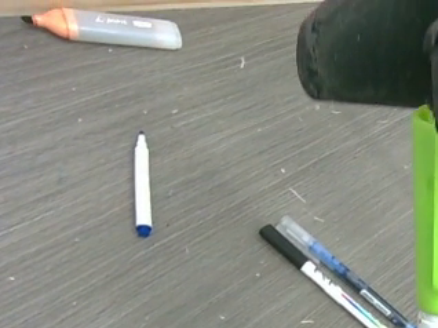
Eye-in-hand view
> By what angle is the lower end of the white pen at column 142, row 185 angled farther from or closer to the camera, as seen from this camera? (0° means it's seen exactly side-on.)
37 degrees closer
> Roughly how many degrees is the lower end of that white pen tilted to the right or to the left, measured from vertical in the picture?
2 degrees right
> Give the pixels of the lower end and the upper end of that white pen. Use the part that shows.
column 143, row 236 and column 140, row 131
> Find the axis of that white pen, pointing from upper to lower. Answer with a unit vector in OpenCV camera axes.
x=0.03, y=0.77, z=-0.63
